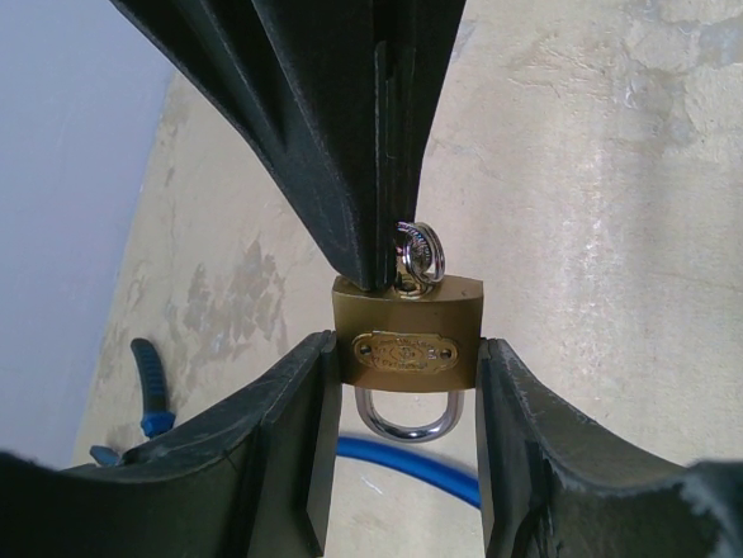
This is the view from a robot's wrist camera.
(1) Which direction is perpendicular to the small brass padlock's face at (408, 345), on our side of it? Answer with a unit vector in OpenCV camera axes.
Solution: [-0.17, 0.39, -0.90]
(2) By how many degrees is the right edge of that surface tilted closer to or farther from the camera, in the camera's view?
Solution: Closer by 7 deg
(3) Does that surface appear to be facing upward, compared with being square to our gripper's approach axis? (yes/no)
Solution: Yes
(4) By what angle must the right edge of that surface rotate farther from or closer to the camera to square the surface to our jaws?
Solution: Turn it farther from the camera by 4 deg
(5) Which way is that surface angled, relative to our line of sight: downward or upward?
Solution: Down
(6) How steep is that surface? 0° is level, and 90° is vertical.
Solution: 49 deg
